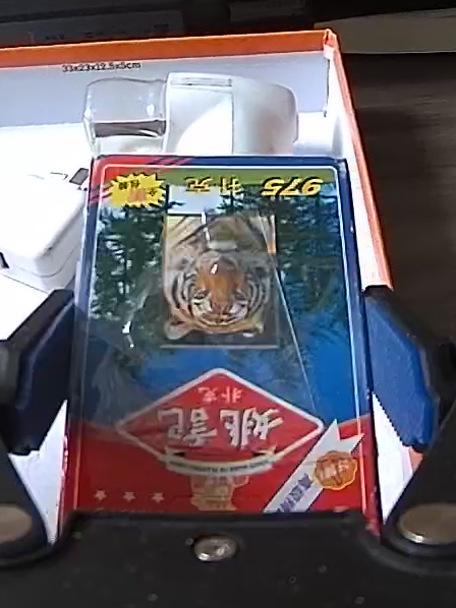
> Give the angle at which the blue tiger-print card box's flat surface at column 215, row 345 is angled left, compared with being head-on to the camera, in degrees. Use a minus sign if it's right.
-1
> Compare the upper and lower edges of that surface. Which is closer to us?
lower
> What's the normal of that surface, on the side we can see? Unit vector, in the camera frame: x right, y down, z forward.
(0.02, -0.42, -0.91)
